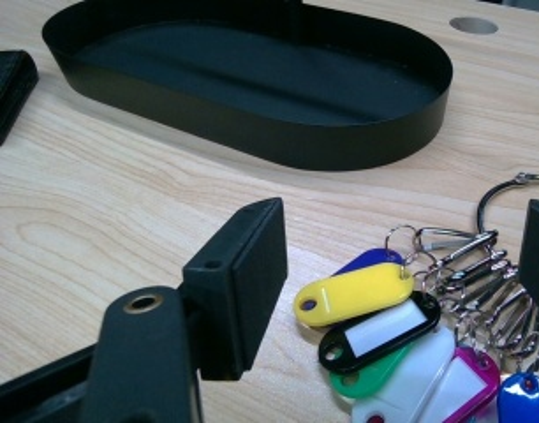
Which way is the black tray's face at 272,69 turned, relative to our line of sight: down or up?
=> Up
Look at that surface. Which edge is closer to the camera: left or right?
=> The right edge
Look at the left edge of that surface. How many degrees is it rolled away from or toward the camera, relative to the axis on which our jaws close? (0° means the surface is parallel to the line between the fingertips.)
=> Toward the camera by 1°
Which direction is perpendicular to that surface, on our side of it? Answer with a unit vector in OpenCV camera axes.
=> [-0.16, -0.68, -0.71]
